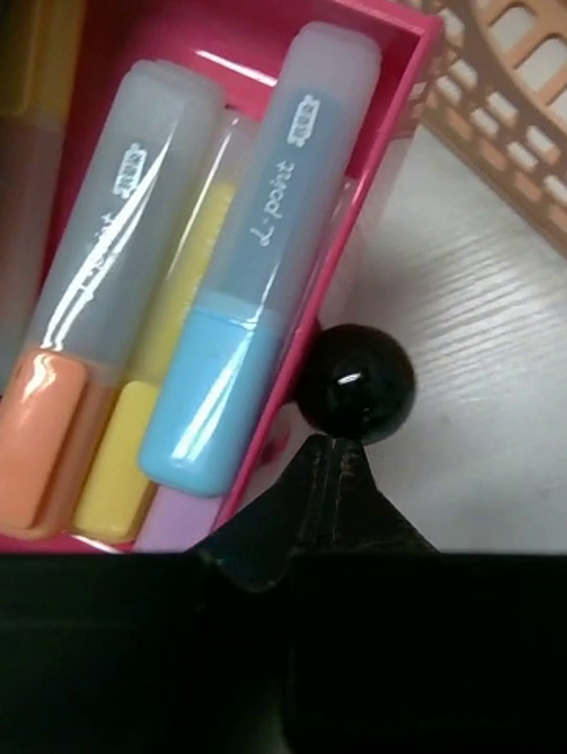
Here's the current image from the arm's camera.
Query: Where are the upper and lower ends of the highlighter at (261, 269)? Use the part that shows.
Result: (351, 29) and (181, 490)
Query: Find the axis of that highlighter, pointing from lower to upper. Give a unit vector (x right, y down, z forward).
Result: [0.34, -0.94, -0.03]
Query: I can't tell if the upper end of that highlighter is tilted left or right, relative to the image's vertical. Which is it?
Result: Right.
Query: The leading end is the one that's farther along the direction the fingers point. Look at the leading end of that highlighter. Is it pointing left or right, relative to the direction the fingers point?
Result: Right.
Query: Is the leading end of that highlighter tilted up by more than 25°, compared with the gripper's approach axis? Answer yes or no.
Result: Yes.
